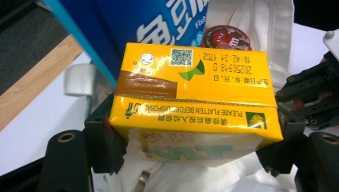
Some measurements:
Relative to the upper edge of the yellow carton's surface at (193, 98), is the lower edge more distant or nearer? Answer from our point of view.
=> nearer
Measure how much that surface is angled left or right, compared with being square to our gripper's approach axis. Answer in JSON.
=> {"direction": "left", "degrees": 2}
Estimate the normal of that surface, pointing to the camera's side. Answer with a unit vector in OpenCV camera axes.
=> (-0.02, -0.39, -0.92)
